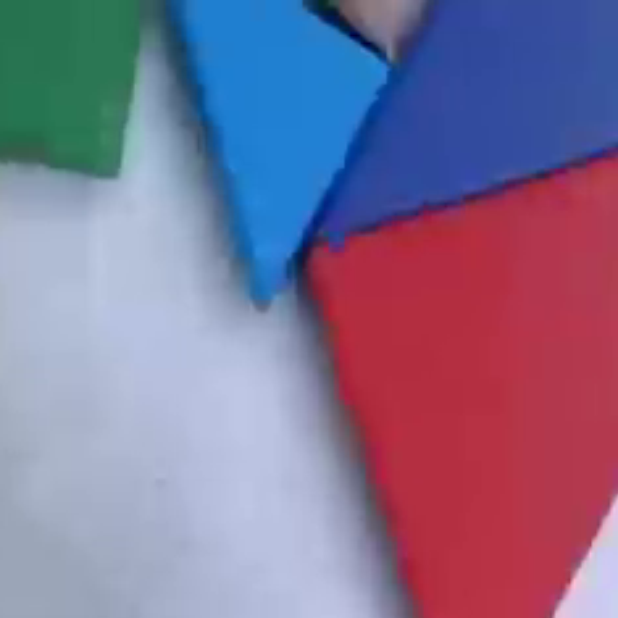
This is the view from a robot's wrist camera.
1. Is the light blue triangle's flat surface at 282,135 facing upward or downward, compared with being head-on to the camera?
up
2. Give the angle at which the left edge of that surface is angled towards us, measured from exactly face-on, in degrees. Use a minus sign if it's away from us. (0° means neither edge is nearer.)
2
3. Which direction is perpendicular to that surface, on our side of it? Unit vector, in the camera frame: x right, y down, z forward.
[0.05, -0.18, -0.98]
